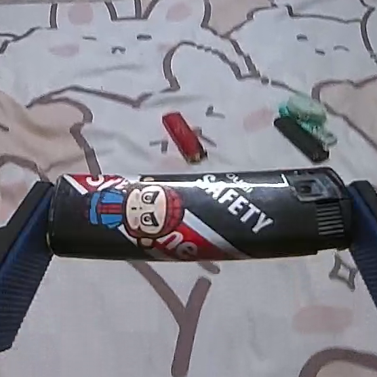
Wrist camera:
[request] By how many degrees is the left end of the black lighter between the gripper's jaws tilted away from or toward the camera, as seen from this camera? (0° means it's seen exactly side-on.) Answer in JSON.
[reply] {"direction": "none", "degrees": 0}
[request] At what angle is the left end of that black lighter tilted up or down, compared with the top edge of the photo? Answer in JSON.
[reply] {"direction": "down", "degrees": 3}
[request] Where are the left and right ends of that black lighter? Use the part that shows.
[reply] [42, 219] and [353, 204]
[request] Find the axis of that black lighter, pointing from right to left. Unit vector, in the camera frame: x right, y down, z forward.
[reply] (-1.00, 0.05, 0.02)
